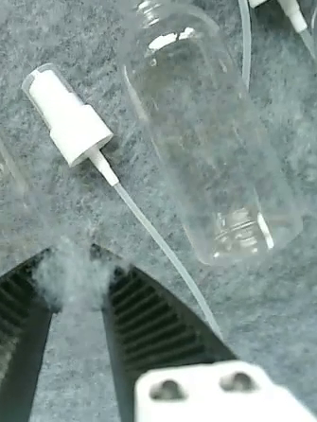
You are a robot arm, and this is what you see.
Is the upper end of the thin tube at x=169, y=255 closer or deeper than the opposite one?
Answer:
closer
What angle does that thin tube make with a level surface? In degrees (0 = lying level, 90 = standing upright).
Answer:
0°
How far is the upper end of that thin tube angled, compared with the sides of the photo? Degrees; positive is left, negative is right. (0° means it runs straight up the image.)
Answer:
36
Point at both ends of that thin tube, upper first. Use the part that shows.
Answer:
x=117, y=183 and x=226, y=334
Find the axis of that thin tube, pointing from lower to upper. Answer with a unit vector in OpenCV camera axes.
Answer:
(-0.57, -0.81, -0.15)
